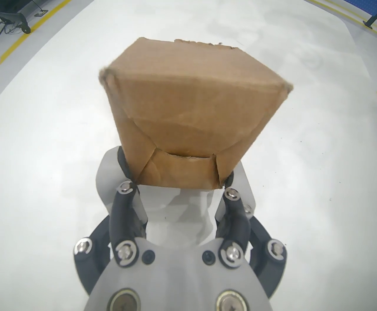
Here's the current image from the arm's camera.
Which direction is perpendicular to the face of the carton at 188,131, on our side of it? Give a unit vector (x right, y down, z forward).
(0.00, 0.75, -0.66)
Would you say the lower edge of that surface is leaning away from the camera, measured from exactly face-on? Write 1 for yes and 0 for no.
1
